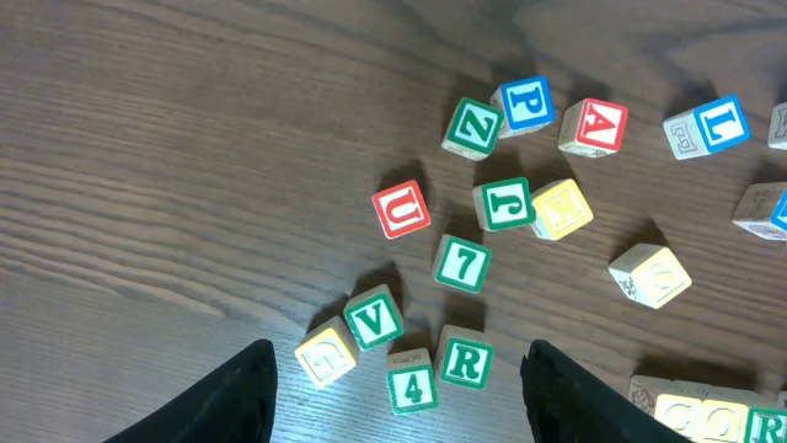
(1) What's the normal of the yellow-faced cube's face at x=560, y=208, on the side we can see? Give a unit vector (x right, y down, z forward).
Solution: (-0.03, 0.02, -1.00)
